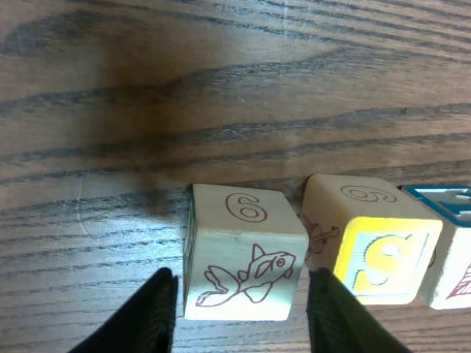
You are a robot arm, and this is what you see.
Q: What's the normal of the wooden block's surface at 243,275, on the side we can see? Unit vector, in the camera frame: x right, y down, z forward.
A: x=0.10, y=0.31, z=-0.94
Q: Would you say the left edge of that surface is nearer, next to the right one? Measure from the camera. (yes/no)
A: yes
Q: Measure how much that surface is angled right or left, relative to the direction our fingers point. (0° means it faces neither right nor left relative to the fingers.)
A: right by 7°
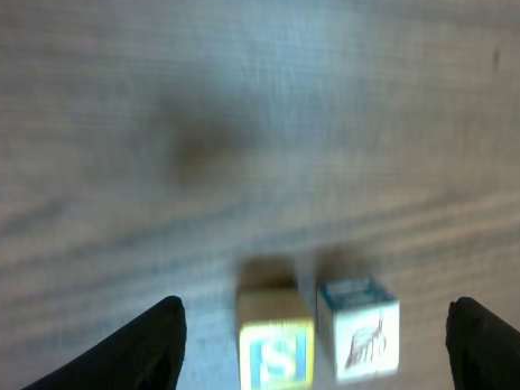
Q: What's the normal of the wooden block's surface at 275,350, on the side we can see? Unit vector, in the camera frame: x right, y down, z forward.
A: x=0.06, y=0.16, z=-0.98
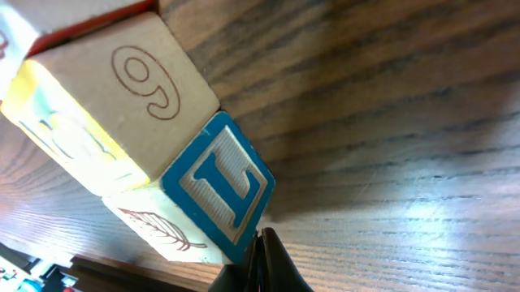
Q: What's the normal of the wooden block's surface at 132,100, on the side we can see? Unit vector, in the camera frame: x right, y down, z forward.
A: x=0.77, y=-0.17, z=-0.62
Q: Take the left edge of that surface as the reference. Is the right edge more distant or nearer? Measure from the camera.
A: more distant
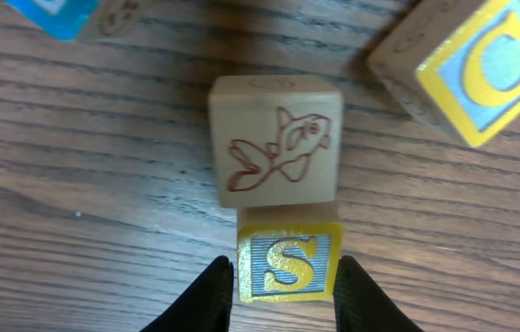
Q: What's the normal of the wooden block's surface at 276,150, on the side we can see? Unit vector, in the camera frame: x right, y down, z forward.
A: x=0.04, y=0.41, z=-0.91
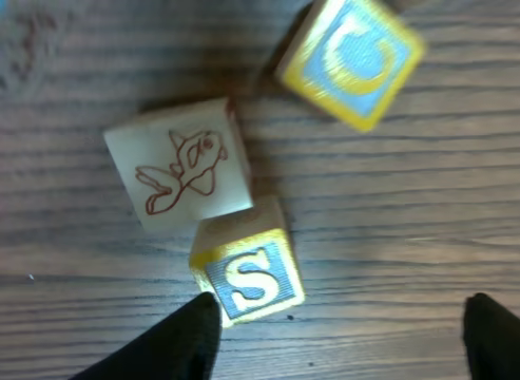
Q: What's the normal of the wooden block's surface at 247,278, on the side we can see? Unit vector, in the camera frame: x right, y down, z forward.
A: x=0.02, y=0.33, z=-0.94
